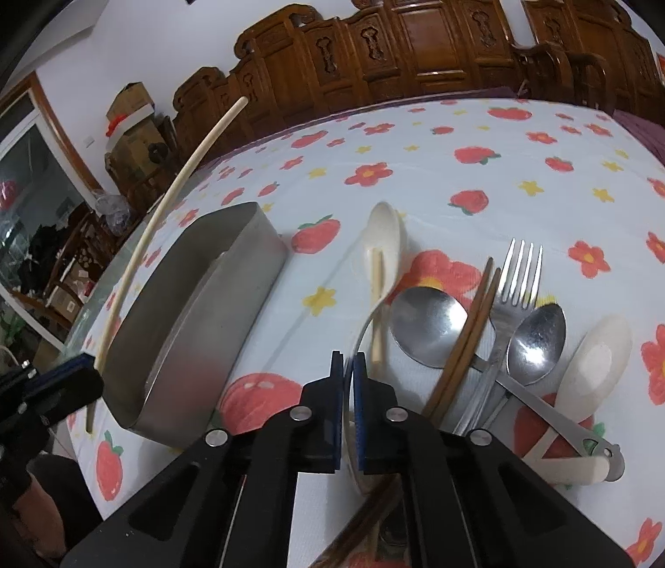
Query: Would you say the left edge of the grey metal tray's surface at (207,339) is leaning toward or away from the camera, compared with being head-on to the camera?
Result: toward
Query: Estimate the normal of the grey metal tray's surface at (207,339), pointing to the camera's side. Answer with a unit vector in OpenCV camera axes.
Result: x=0.87, y=0.03, z=-0.49
